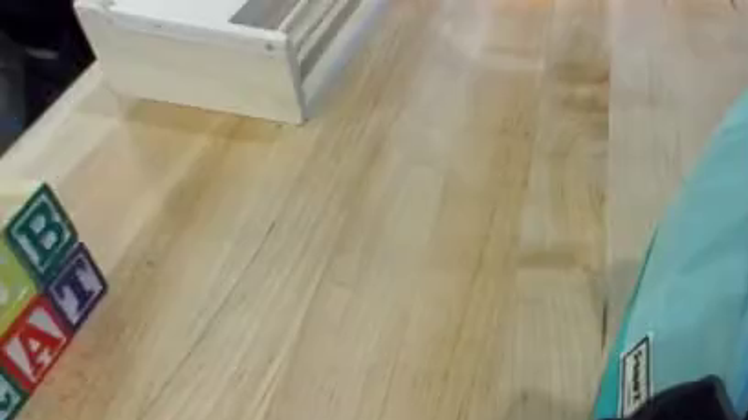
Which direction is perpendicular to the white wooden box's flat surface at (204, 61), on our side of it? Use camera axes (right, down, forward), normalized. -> x=-0.31, y=0.64, z=-0.70
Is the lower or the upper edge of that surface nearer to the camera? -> upper
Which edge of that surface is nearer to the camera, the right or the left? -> right
